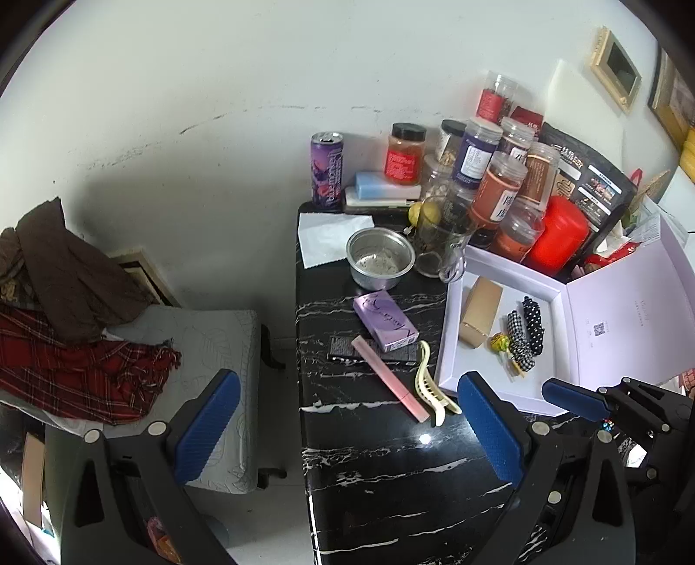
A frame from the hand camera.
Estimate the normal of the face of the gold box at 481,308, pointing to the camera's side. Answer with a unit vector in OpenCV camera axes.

x=0.05, y=-0.60, z=-0.80

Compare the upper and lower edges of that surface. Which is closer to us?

The lower edge.

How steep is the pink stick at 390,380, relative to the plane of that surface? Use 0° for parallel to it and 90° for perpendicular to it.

10°.

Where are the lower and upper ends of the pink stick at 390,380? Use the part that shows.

426,420 and 354,338

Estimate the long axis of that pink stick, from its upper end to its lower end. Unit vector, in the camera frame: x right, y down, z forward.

x=0.64, y=0.72, z=-0.28

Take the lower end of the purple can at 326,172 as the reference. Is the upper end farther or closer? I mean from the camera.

Closer.

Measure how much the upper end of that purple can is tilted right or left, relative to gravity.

0°.

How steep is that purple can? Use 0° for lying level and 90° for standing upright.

88°.

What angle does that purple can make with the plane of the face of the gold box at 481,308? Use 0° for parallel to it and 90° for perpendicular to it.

89°.

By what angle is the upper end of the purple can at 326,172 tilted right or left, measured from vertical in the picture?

1° left.

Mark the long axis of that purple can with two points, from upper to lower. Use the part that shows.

326,131 and 327,212

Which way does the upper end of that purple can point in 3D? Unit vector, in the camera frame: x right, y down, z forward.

x=0.03, y=-0.61, z=-0.79

